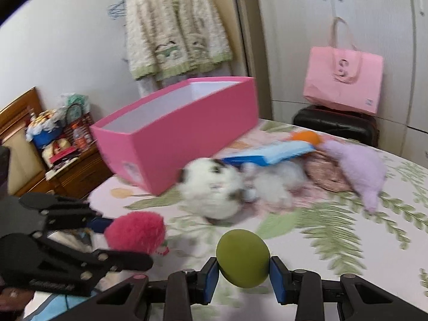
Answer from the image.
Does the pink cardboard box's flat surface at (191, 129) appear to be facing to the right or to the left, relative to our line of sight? Right.
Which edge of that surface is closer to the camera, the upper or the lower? Upper.
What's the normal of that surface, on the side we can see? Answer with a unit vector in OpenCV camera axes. [0.72, 0.23, -0.65]
